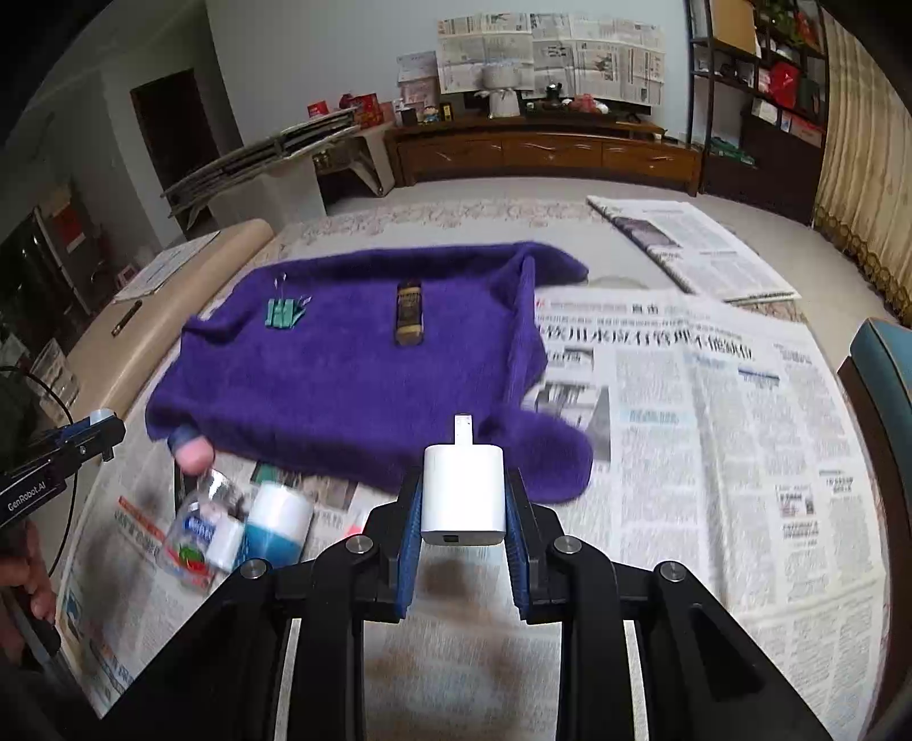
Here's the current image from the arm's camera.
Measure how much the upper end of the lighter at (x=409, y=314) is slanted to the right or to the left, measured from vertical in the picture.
Right by 1 deg
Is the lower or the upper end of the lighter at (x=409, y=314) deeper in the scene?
Upper
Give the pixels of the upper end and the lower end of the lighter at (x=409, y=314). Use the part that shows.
(x=409, y=282) and (x=408, y=345)
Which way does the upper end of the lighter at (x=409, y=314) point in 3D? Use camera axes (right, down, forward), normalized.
[-0.09, -0.73, 0.68]
